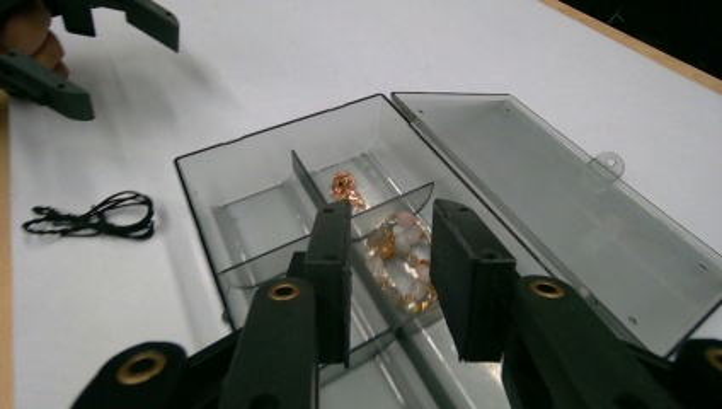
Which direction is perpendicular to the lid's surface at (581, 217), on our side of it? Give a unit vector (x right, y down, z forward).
x=0.03, y=-0.62, z=-0.78
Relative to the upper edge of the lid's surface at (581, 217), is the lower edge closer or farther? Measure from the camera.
closer
